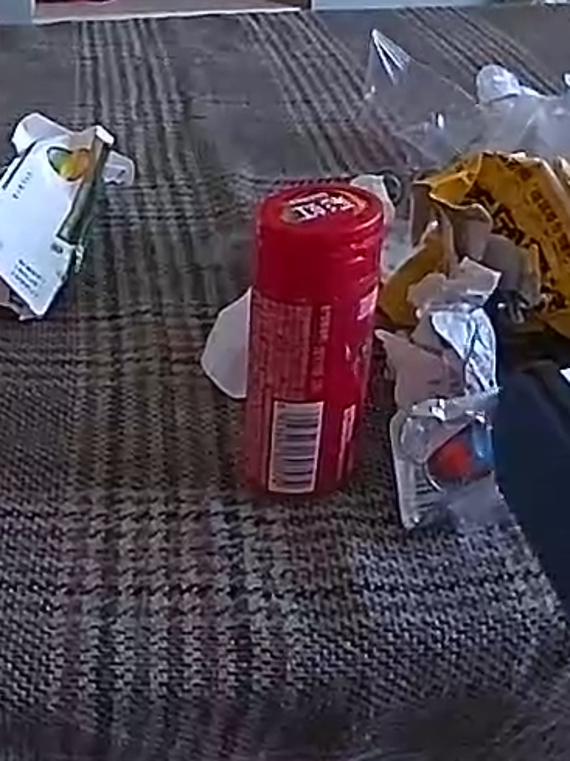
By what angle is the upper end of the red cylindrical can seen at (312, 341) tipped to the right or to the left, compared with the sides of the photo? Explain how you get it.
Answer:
Ends: upper (321, 175); lower (298, 505)
Result: 4 degrees to the right
